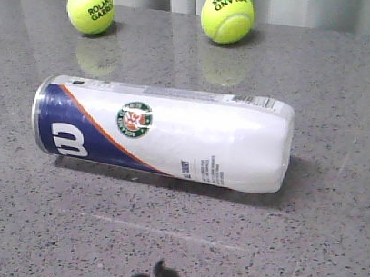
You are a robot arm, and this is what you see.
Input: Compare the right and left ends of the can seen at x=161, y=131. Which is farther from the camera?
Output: Left
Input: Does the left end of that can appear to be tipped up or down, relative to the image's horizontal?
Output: Up
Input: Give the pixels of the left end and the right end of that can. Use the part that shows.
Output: x=32, y=109 and x=290, y=154
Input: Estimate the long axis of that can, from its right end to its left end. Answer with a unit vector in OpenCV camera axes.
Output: (-0.95, -0.17, 0.28)
